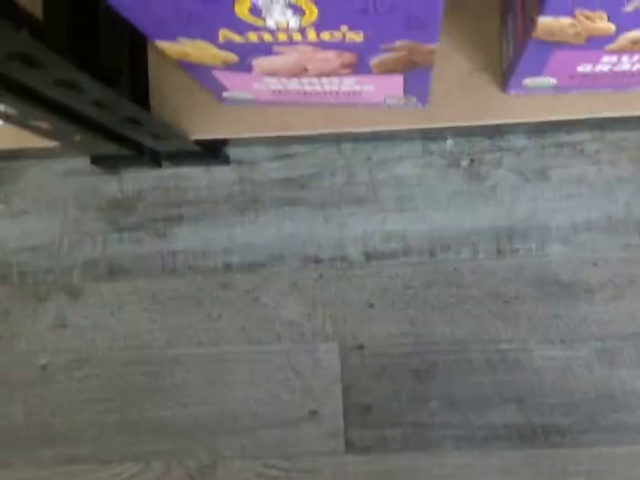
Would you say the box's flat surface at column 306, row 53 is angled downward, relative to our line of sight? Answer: yep
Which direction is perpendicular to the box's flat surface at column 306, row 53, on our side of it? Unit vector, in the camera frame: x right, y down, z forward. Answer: [-0.02, 1.00, -0.03]
